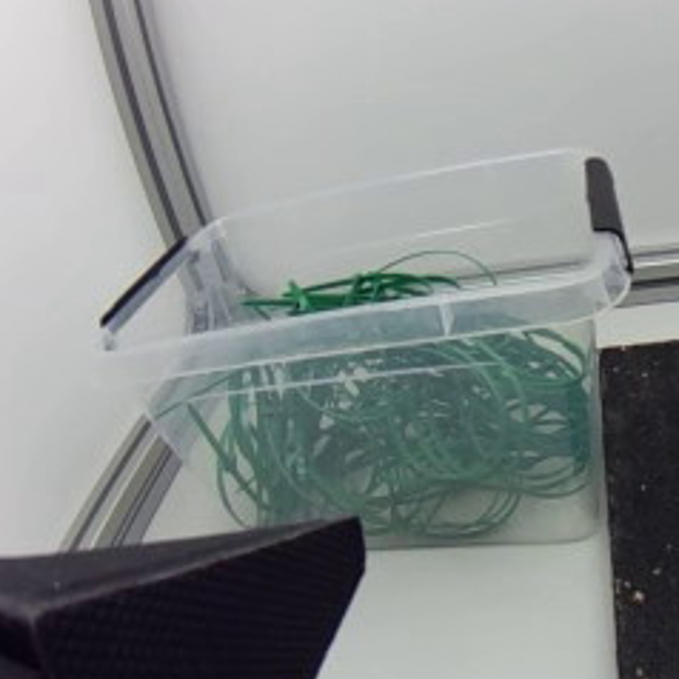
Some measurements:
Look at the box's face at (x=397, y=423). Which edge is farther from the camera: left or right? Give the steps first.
Normal (right, down, forward): x=-0.26, y=0.64, z=-0.73
Result: the left edge

